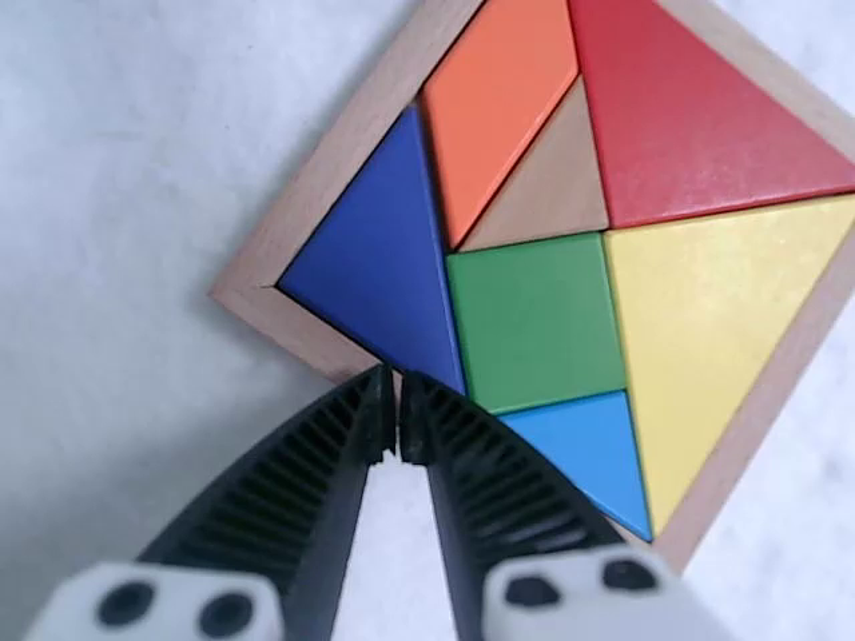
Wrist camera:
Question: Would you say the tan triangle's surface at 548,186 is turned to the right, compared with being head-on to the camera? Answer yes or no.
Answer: yes

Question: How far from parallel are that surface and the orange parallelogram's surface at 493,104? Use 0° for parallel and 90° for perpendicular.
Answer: 2 deg

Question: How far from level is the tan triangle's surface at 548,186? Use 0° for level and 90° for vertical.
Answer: 2 deg

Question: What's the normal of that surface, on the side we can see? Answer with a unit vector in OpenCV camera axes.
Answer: [0.09, -0.04, -0.99]

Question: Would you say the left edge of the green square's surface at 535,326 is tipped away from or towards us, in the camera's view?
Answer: towards

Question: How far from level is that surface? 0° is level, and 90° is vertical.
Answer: 2 deg

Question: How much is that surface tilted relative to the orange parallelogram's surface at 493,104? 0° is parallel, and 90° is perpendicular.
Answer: 2 deg

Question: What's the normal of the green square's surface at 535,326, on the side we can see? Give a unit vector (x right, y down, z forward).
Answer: [0.07, -0.03, -1.00]

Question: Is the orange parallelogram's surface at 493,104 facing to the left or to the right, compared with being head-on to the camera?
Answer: right

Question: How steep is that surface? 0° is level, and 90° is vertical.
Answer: 1 deg

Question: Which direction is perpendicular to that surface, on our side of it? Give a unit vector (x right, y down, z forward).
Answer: [0.07, -0.06, -1.00]

